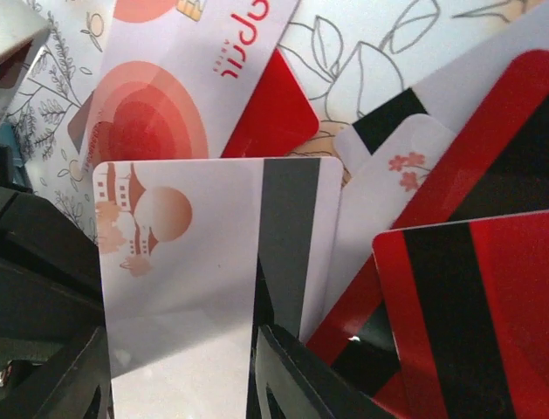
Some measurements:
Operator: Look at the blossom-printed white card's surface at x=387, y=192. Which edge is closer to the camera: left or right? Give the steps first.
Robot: Normal (right, down, forward): (-0.44, 0.22, -0.87)
Result: the right edge
